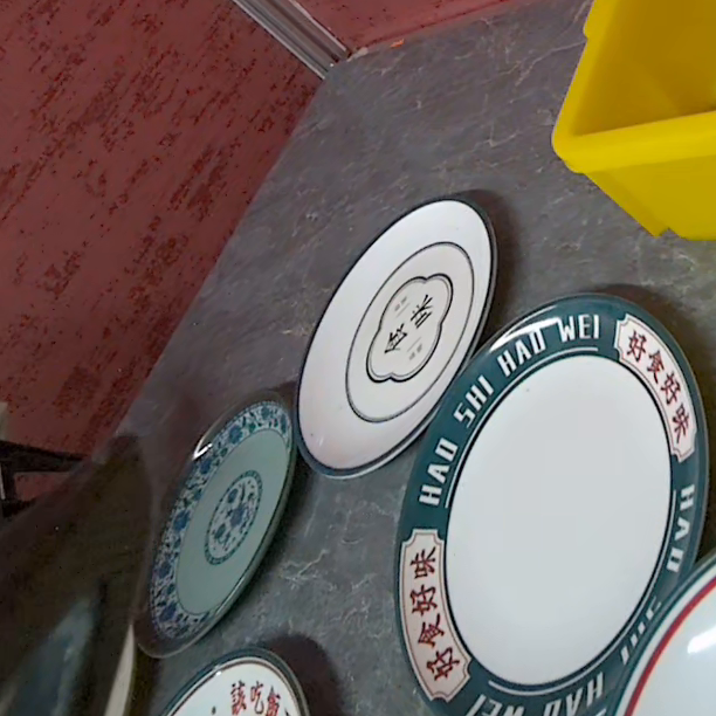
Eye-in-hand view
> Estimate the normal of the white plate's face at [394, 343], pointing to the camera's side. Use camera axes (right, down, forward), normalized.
x=-0.73, y=-0.44, z=-0.53
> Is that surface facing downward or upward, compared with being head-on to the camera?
Up.
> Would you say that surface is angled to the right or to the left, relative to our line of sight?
Left.
